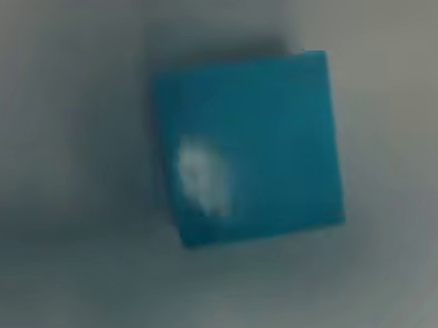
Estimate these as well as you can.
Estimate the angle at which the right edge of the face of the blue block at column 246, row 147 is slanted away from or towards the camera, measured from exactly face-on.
away from the camera by 7°
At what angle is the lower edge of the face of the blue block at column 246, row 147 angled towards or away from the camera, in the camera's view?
0°
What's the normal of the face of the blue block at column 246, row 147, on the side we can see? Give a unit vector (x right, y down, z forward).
x=0.08, y=0.02, z=-1.00
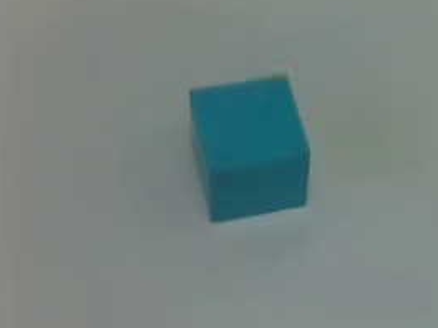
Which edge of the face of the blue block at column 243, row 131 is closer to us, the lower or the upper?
the lower edge
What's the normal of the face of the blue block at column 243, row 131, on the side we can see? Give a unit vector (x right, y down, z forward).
x=-0.05, y=-0.56, z=-0.83
